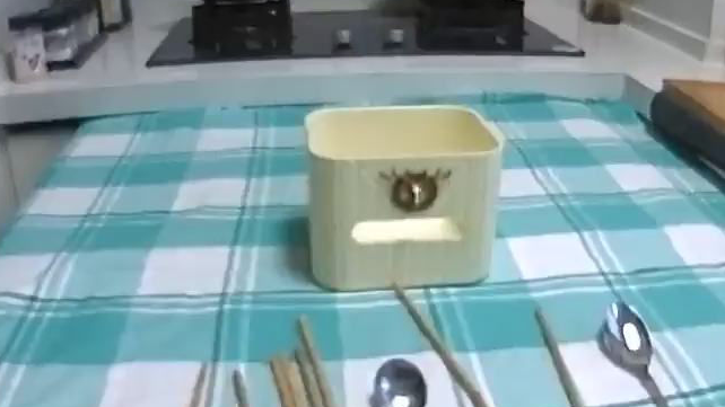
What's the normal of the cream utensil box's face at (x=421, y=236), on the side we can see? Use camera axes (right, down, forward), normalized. [0.12, 0.44, -0.89]
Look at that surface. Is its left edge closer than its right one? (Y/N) Y
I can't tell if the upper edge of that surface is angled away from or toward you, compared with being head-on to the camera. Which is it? toward me
